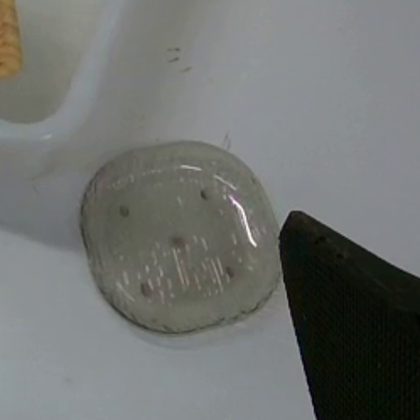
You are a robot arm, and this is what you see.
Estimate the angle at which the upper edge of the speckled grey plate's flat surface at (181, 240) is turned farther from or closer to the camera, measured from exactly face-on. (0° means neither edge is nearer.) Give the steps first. Normal (right, down, forward): (0.23, -0.38, -0.90)
Result: 20° farther
